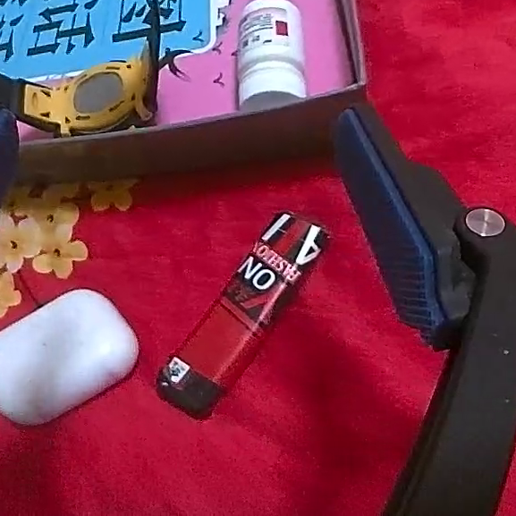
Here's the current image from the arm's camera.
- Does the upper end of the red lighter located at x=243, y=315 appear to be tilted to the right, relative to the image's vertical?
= yes
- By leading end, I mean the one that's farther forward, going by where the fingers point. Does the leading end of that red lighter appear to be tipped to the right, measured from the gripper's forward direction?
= yes
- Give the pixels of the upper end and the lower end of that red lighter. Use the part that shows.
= x=303, y=216 and x=178, y=409
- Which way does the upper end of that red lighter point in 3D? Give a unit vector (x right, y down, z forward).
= [0.49, -0.85, 0.21]
